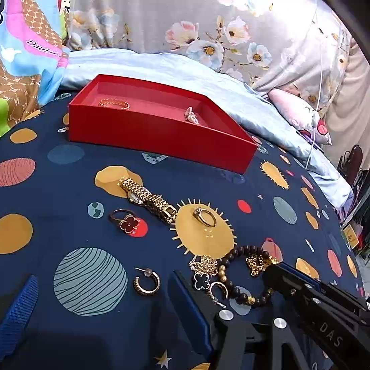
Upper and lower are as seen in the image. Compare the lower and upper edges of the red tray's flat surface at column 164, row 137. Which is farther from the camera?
lower
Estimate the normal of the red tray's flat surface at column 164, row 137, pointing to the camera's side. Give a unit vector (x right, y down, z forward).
(0.16, 0.64, -0.75)
